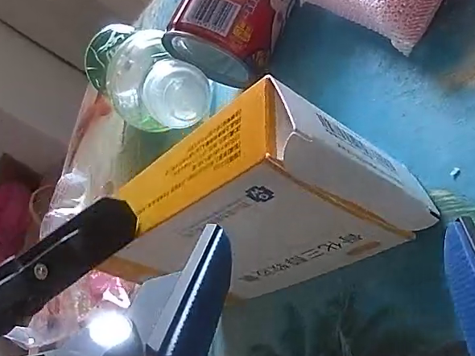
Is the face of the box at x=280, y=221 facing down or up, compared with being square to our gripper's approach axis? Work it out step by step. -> Normal (right, down, forward): [-0.04, 0.83, -0.56]
Fingers: [0.18, -0.38, 0.91]
Result: Down.
